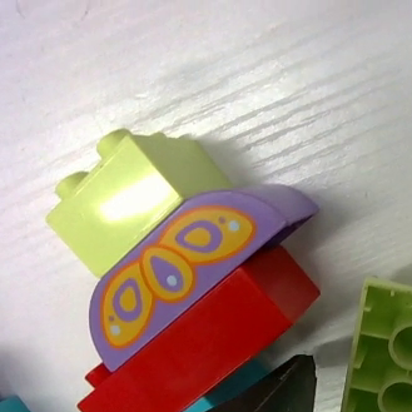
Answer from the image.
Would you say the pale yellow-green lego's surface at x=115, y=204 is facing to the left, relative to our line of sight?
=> yes
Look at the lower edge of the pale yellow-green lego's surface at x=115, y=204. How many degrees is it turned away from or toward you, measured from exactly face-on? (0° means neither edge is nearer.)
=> 8 degrees away
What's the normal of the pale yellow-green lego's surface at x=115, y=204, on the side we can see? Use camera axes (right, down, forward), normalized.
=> [-0.44, 0.10, -0.89]
